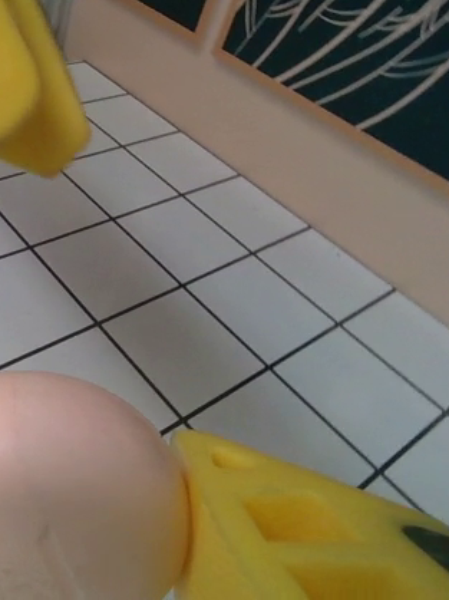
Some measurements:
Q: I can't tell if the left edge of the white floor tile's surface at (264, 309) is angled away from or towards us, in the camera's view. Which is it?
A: Towards
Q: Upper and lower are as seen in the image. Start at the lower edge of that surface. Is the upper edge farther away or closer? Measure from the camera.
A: Farther away
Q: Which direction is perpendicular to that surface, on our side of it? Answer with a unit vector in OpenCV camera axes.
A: x=0.38, y=-0.67, z=-0.64
